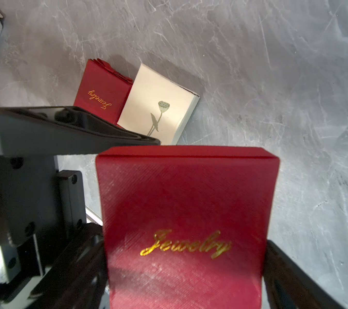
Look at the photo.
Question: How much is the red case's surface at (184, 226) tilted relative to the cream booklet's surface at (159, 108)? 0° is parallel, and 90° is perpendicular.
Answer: 17°

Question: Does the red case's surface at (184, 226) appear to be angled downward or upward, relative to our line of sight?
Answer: down

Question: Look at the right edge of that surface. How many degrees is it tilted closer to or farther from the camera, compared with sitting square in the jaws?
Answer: 2° farther

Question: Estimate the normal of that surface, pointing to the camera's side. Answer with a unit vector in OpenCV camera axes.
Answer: x=-0.03, y=0.23, z=-0.97

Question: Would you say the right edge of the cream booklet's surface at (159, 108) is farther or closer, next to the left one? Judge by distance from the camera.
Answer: closer

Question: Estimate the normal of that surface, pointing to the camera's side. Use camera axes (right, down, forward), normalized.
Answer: x=-0.32, y=0.14, z=-0.94

